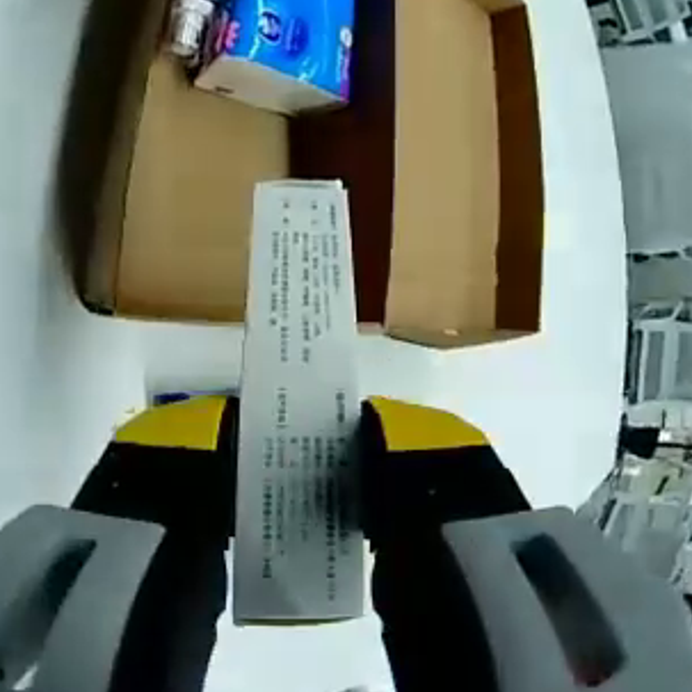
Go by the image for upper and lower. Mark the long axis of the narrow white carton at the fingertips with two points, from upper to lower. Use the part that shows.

299,181 and 297,624

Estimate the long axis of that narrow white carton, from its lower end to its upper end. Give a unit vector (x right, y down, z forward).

x=-0.05, y=-0.92, z=0.38

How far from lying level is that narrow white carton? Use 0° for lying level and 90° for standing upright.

25 degrees.

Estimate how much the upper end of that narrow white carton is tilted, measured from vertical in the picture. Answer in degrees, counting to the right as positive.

0

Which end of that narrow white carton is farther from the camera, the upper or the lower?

The upper end.

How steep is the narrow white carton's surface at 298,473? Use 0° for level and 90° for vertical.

43 degrees.

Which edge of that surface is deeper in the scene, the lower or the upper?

The upper edge.

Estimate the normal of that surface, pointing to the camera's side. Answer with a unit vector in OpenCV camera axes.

x=0.17, y=-0.41, z=-0.90

